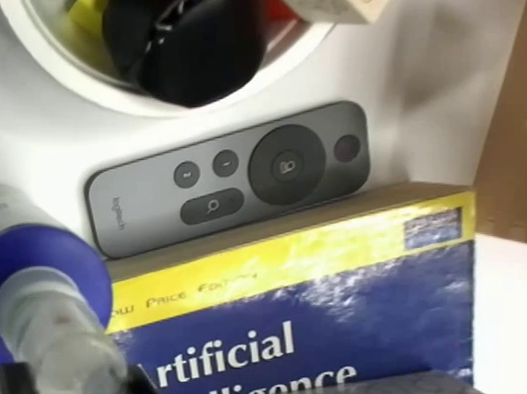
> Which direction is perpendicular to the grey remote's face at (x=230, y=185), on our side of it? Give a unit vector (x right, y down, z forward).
[0.45, 0.09, -0.89]
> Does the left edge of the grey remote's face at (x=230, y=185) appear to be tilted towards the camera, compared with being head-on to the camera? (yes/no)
yes
